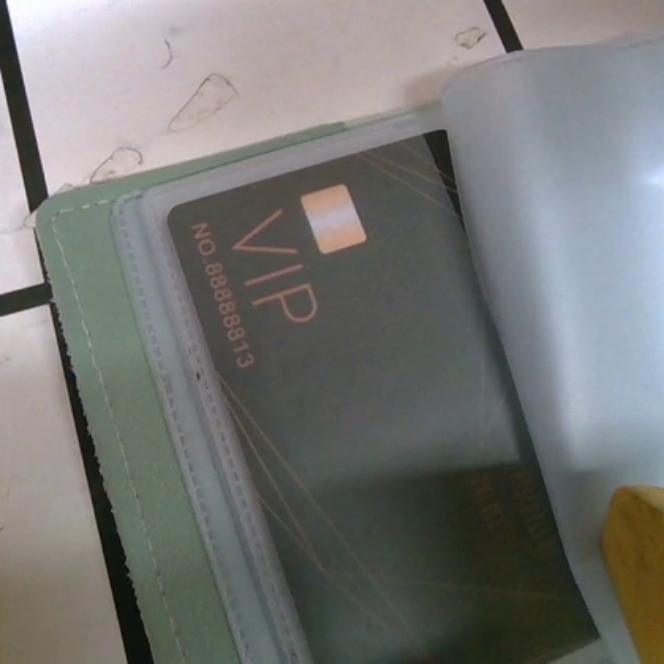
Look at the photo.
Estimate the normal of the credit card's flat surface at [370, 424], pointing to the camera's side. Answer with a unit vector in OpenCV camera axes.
(0.16, -0.17, -0.97)

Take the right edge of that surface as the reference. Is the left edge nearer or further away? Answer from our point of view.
nearer

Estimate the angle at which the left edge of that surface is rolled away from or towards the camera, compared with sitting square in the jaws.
towards by 6 degrees

